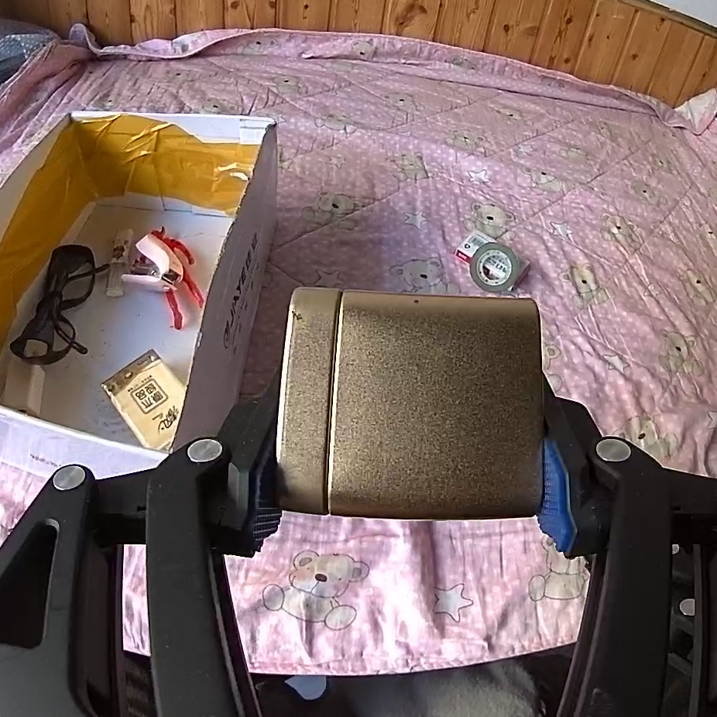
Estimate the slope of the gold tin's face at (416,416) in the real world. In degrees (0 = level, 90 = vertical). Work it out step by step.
Normal (right, down, forward): [-0.04, -0.17, -0.98]
Up: [0.07, -0.52, -0.85]
Result: 23°
